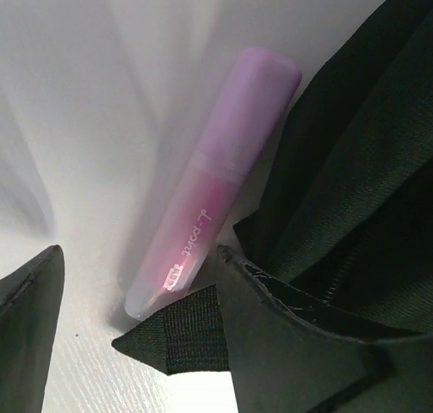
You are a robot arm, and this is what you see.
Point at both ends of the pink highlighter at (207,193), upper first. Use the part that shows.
(281,55) and (139,320)
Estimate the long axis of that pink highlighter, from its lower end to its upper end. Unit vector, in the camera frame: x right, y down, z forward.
[0.46, -0.85, -0.24]
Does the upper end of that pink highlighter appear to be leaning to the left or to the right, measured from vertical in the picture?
right
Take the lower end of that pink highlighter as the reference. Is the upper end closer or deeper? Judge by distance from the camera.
closer
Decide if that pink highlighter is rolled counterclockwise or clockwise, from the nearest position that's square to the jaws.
CW
